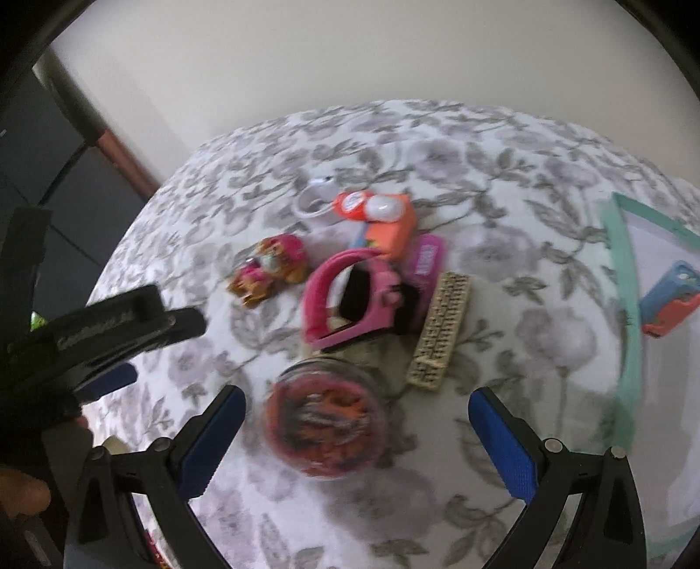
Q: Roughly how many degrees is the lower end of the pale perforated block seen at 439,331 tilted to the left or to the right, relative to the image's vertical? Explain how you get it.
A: Ends: lower 418,388; upper 458,273
Result: 19 degrees to the left
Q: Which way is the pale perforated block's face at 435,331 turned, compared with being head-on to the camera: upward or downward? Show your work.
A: Normal (right, down, forward): [-0.27, -0.50, -0.83]
Result: upward
